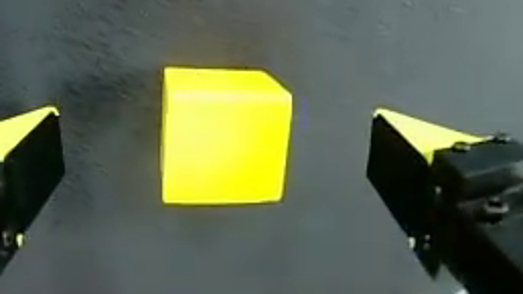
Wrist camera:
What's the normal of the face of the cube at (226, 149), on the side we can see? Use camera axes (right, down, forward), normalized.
(0.22, 0.42, -0.88)

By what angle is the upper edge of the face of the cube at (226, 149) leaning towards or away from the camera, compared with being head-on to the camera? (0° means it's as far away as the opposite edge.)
26 deg towards

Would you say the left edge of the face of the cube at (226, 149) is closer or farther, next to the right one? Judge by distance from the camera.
closer

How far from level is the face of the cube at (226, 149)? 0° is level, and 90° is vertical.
4 deg

